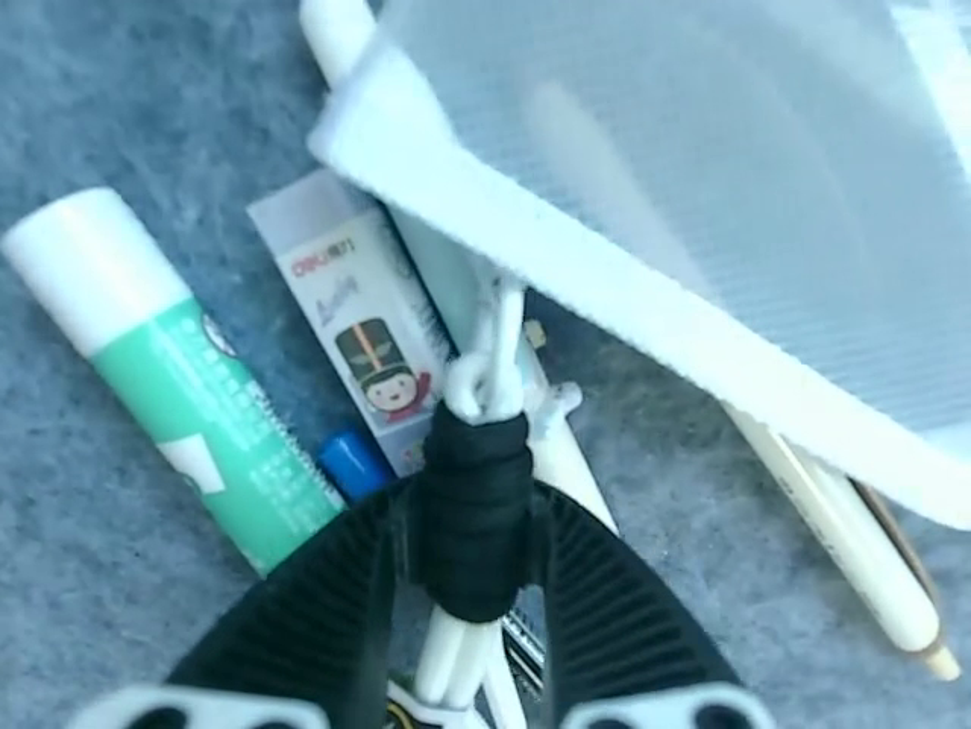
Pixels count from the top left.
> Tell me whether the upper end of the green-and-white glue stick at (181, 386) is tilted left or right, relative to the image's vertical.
Left.
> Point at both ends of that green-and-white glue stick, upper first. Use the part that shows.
(43, 207) and (303, 544)
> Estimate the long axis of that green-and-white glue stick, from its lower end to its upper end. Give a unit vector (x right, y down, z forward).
x=-0.53, y=-0.82, z=-0.22
